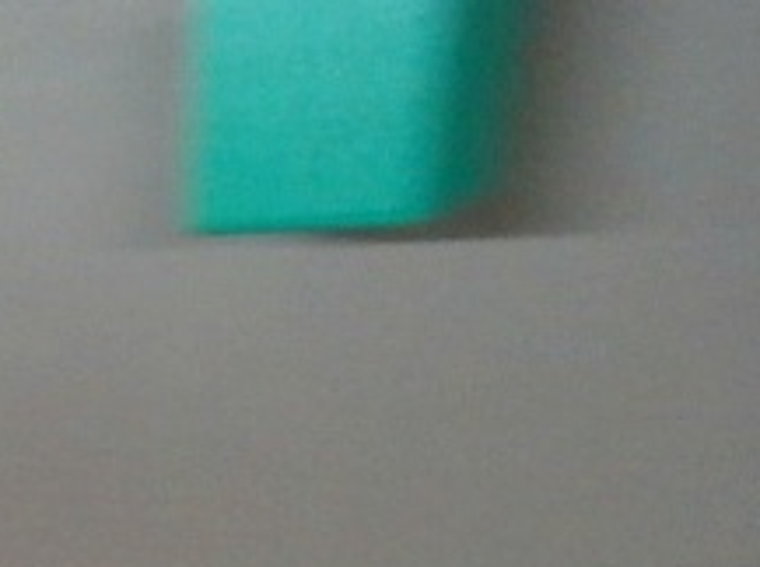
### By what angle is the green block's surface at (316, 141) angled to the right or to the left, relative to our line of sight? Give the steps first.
Normal (right, down, forward): x=-0.25, y=0.10, z=-0.96
Result: 17° to the left

